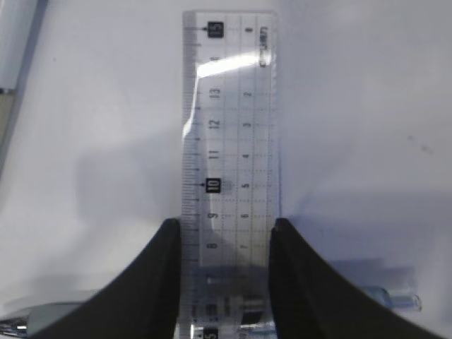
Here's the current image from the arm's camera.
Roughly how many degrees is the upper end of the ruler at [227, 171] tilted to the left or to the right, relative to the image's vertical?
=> 0°
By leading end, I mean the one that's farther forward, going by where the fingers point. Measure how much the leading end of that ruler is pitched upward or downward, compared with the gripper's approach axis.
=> 69° up
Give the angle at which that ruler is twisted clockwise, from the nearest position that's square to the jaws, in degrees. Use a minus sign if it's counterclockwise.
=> 1
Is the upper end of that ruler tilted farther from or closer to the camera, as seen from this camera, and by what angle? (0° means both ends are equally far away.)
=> 7° closer
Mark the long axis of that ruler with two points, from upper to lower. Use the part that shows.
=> [228, 11] and [225, 338]
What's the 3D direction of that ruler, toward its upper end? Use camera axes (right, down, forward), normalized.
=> (0.01, -1.00, -0.09)
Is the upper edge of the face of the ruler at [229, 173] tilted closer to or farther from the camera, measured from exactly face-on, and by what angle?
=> 6° closer
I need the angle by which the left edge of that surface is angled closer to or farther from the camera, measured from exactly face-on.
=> 3° closer
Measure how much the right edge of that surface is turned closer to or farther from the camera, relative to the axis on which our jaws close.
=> 1° farther
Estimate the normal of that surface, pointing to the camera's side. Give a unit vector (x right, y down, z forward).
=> (0.04, 0.09, -1.00)
